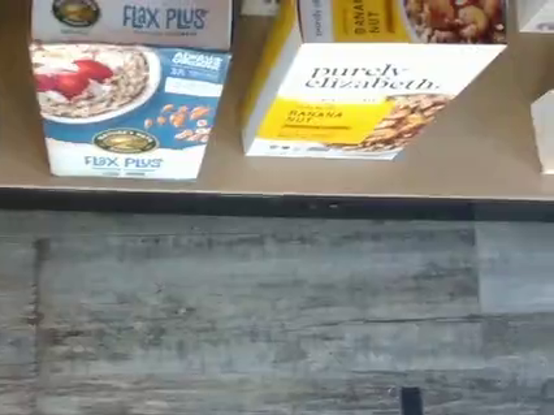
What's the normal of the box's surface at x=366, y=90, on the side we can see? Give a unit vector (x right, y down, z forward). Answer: x=0.02, y=0.96, z=-0.29
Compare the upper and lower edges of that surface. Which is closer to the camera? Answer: the upper edge
